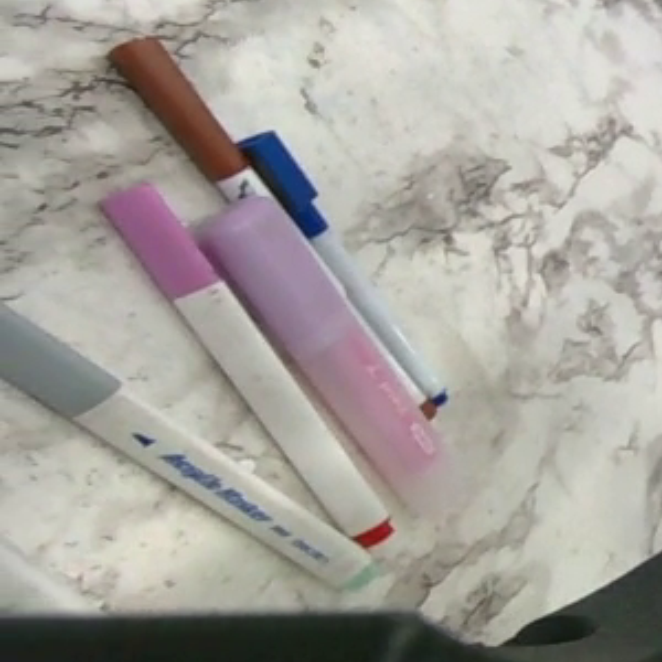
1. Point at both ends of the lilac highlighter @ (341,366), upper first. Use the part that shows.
(222,207) and (449,511)
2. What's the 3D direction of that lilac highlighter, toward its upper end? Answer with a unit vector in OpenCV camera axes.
[-0.50, -0.80, -0.32]
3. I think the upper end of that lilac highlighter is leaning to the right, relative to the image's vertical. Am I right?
no
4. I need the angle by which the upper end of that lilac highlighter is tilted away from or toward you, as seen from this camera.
21 degrees toward me
